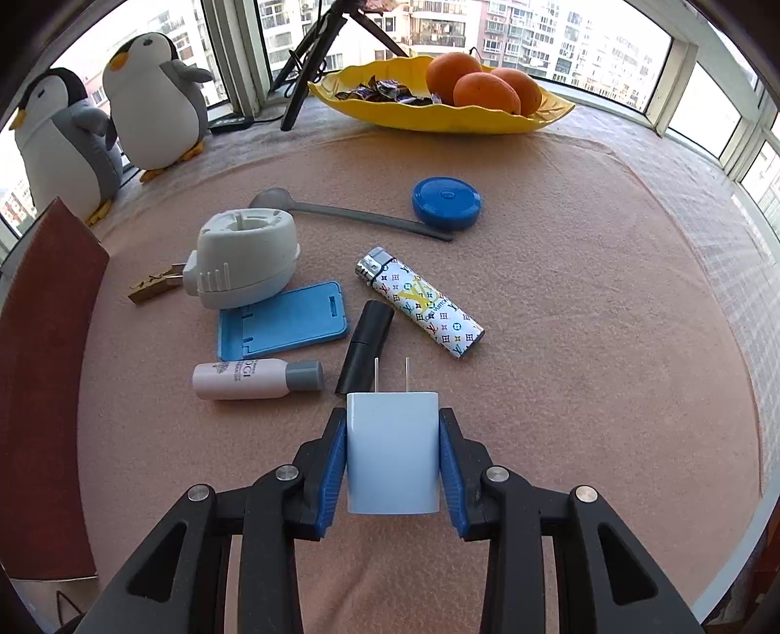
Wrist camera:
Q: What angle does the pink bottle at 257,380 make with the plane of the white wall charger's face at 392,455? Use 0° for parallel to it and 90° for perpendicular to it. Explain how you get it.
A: Ends: left 192,383; right 323,375
Axis, right to left (right, down, forward): (-0.99, 0.07, -0.13)
Other normal: (-0.01, -0.41, -0.91)
Result: 5 deg
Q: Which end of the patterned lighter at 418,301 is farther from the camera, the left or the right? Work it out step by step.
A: Ends: left 363,255; right 473,348
Axis, right to left (right, down, forward): (-0.69, -0.63, 0.35)
Result: the left end
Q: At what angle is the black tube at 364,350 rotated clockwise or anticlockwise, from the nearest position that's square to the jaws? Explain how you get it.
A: Ends: upper 382,301; lower 347,399
Axis, lower to upper (right, down, forward): (0.30, -0.86, 0.41)
Fingers: (0.00, -0.19, 0.98)
Result: 21 deg clockwise
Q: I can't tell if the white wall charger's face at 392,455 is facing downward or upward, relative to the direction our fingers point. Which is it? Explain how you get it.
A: Normal (right, down, forward): (-0.01, -0.41, -0.91)
Fingers: (0.00, -0.19, 0.98)
Result: upward
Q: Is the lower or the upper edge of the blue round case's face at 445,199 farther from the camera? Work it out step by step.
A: Normal (right, down, forward): (-0.02, -0.45, -0.89)
Result: the upper edge
